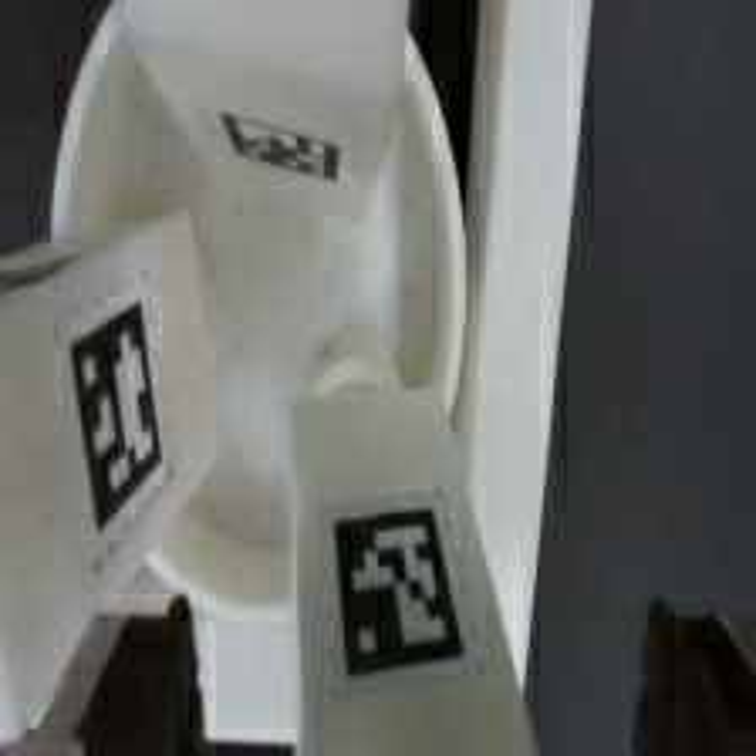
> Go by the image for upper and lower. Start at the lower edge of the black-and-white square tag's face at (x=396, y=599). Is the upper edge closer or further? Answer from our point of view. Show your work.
Normal (right, down, forward): (0.03, -0.81, -0.58)
Result: Further
